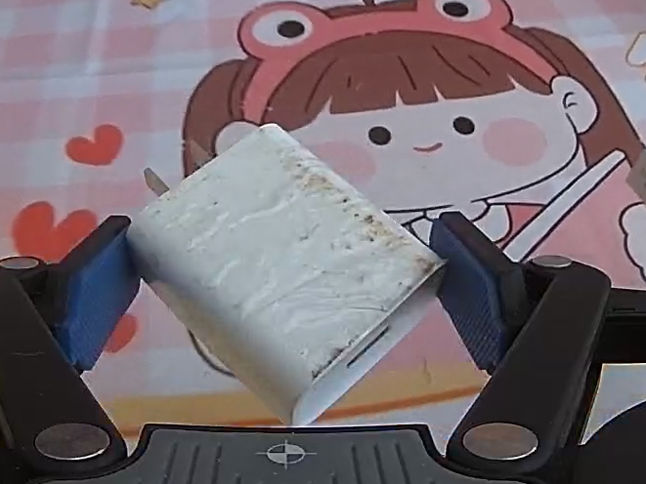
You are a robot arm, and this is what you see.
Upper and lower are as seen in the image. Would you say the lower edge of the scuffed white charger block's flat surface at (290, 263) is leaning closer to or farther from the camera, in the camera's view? closer
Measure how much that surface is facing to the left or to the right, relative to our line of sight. left by 3 degrees
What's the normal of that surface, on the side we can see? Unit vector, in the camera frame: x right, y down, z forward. x=-0.01, y=-0.52, z=-0.86
